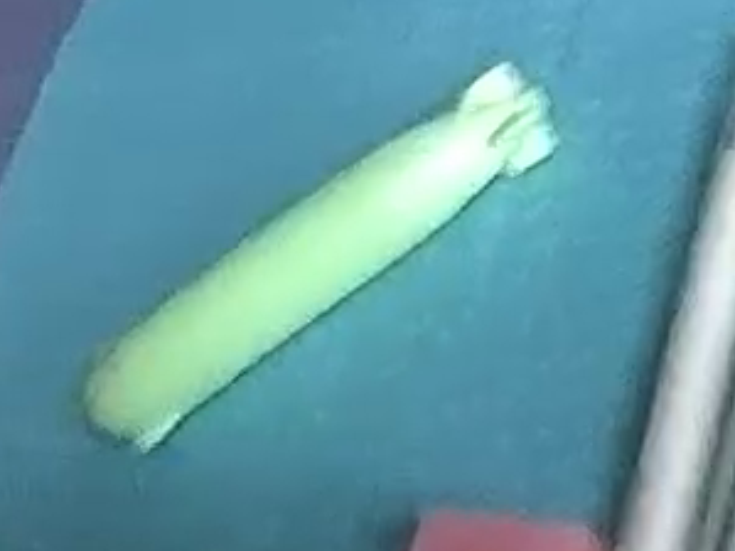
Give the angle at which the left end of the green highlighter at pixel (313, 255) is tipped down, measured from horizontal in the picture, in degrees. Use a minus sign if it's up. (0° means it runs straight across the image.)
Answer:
36
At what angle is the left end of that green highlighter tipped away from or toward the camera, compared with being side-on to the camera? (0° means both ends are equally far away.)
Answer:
away from the camera by 9°
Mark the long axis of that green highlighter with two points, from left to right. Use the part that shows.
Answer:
(93, 425) and (543, 95)
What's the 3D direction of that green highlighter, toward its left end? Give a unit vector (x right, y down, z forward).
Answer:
[-0.81, 0.57, 0.12]
